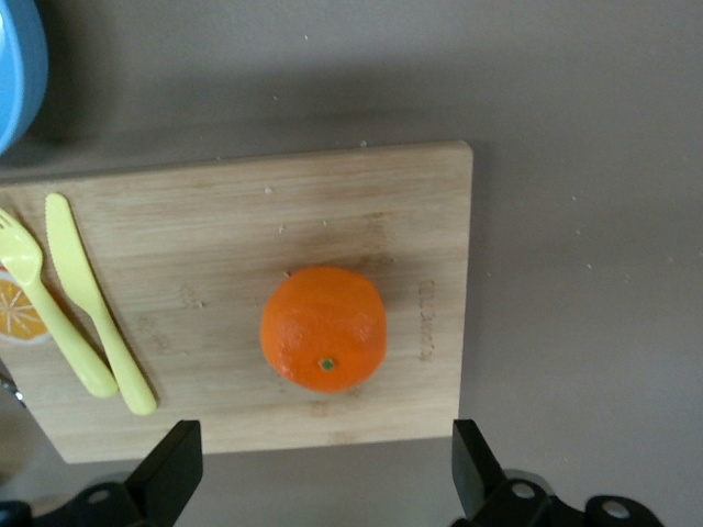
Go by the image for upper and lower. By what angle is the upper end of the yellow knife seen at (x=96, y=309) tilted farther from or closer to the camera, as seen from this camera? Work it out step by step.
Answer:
Ends: upper (x=40, y=196); lower (x=147, y=415)
Axis, lower to upper (right, down, forward): [-0.11, -0.87, -0.47]
Result: 27° closer
